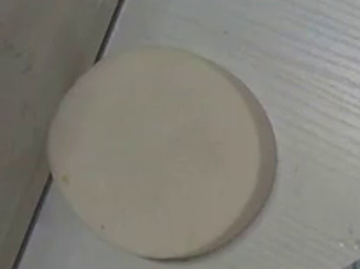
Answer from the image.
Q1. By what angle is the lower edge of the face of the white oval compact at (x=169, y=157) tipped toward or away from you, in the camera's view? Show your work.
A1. Normal (right, down, forward): x=-0.47, y=-0.13, z=-0.88
Result: Toward me by 6 deg.

